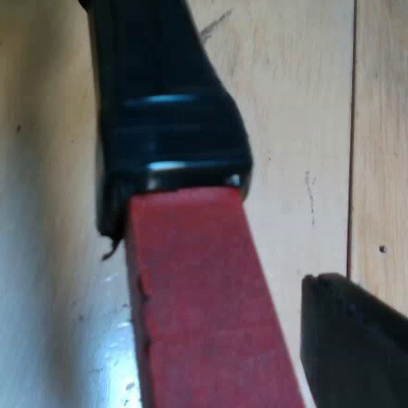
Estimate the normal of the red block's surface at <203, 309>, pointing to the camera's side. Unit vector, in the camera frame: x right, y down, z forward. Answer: [0.18, -0.46, -0.87]
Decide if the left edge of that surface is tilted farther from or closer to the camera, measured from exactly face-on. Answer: Closer.
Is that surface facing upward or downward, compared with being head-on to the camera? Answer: Up.
